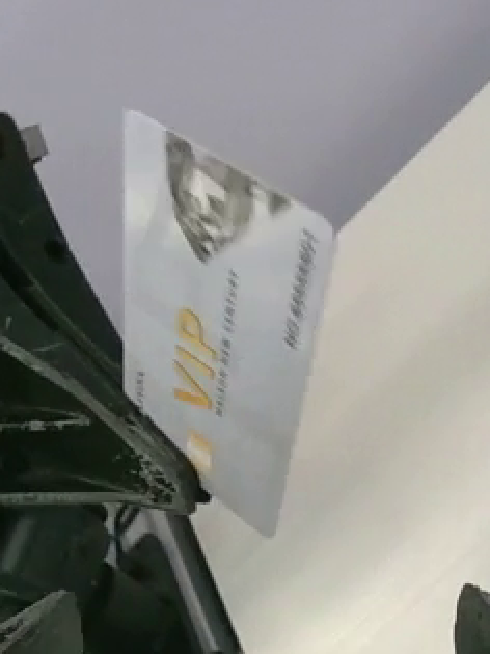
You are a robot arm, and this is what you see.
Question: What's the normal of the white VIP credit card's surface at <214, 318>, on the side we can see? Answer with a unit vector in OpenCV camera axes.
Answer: [-0.70, 0.34, -0.63]

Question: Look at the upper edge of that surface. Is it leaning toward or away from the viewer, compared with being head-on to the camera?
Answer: toward

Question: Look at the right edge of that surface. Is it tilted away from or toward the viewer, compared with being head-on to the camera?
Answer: toward

